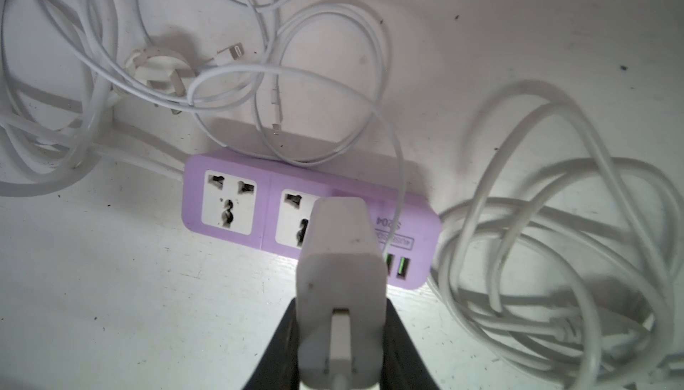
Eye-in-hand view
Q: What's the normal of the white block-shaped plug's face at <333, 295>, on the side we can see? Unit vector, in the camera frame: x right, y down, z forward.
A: x=0.00, y=0.26, z=-0.97
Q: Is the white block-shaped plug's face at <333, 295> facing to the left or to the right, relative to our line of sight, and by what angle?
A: Left by 2 deg.
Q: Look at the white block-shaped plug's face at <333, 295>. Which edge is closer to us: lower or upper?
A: Upper.
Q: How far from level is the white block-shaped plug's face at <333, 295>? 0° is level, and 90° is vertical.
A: 6 deg.
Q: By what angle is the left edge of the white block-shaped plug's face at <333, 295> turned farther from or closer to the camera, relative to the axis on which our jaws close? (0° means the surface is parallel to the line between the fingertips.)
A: Farther by 1 deg.
